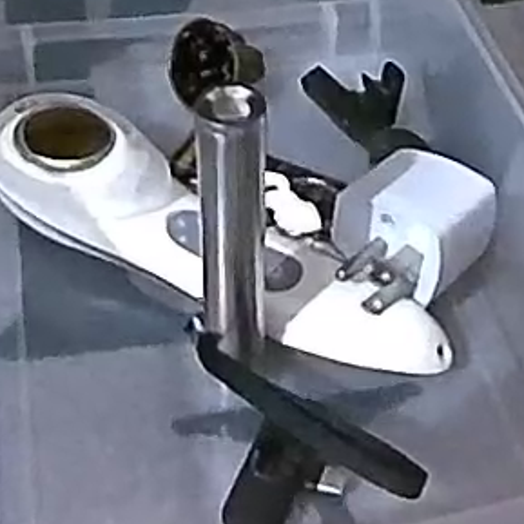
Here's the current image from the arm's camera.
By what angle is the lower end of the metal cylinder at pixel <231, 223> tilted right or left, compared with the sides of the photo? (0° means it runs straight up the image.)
2° right
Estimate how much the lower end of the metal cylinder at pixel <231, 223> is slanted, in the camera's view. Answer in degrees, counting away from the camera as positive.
47
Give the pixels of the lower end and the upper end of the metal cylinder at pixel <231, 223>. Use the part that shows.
<235, 360> and <227, 86>
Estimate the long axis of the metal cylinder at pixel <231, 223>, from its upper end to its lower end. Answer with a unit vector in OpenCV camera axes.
(0.00, 0.66, 0.75)
